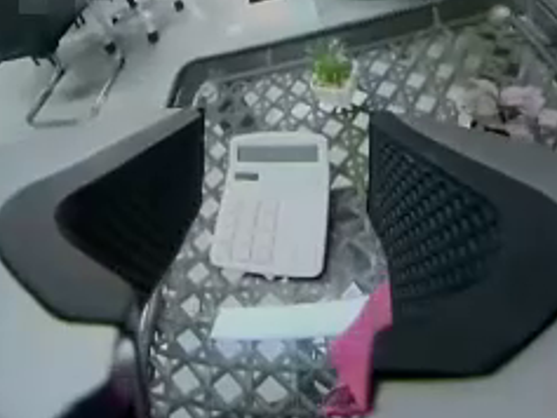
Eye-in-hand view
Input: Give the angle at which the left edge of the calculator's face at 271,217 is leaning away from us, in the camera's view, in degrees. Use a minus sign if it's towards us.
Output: 20
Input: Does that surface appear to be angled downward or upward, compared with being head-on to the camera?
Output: Upward.
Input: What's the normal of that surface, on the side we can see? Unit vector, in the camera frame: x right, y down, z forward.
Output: (-0.32, -0.24, -0.92)
